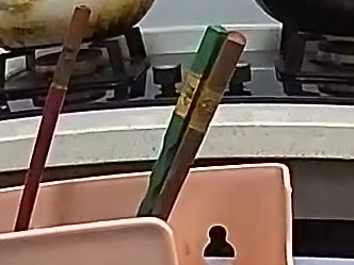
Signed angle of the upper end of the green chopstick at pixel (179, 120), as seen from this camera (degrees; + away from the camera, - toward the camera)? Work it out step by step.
Ends: upper (216, 24); lower (144, 218)
Axis, lower to upper (right, down, forward): (0.32, -0.91, -0.28)
Result: -16
